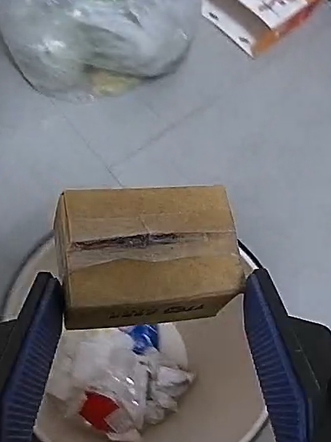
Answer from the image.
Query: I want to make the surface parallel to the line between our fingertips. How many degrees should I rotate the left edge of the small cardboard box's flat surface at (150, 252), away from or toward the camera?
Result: Turn it 9 degrees away from the camera.
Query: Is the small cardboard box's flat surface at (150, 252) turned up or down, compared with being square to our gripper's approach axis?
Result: Up.
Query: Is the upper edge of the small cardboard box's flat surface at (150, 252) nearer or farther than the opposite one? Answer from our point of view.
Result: Farther.
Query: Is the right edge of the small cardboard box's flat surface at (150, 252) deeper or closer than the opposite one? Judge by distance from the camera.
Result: Deeper.
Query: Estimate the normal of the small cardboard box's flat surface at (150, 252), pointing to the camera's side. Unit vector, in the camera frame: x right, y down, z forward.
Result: x=0.21, y=-0.37, z=-0.91
